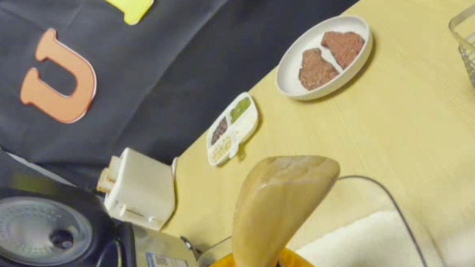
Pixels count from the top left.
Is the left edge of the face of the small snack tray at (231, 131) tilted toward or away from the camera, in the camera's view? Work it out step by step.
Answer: Normal (right, down, forward): [-0.77, -0.44, -0.46]
Result: Away.
